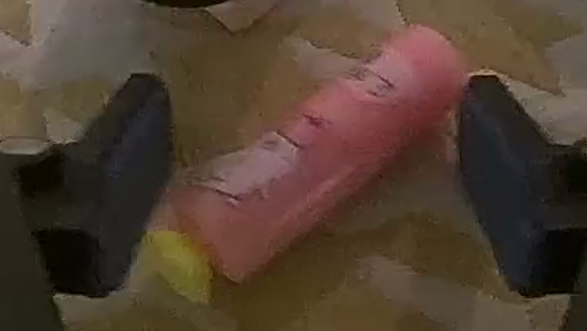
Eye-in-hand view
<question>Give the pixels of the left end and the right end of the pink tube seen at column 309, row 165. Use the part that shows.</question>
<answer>column 159, row 275 and column 455, row 49</answer>
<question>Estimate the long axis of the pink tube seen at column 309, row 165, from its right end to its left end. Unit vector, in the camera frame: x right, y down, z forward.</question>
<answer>(-0.76, 0.58, -0.30)</answer>
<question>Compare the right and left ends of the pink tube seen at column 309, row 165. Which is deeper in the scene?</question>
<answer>the right end</answer>
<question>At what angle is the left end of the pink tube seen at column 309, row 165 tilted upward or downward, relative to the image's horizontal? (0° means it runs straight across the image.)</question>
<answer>37 degrees downward</answer>
